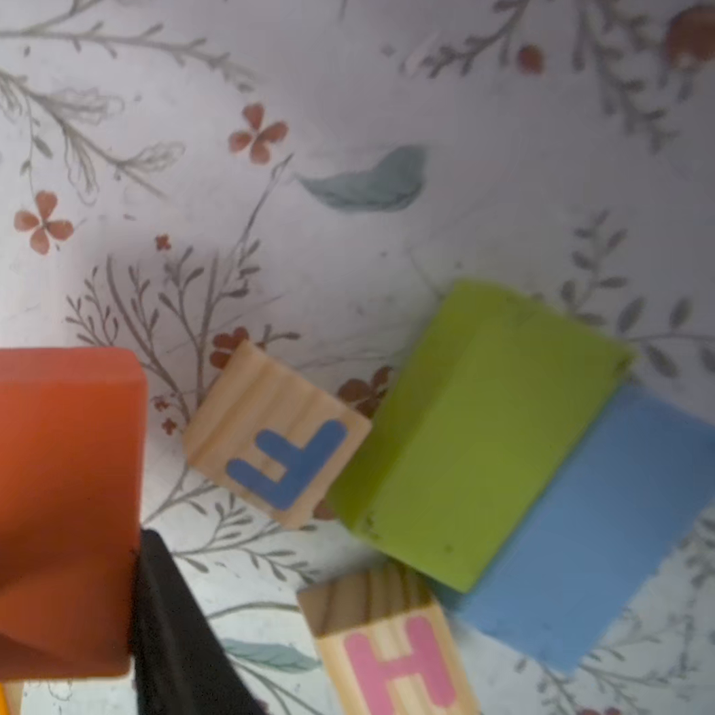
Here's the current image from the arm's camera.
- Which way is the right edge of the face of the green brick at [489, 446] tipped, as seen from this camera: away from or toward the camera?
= away from the camera
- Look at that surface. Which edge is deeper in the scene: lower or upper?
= the lower edge
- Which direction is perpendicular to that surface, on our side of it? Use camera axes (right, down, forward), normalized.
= (0.45, 0.28, -0.85)
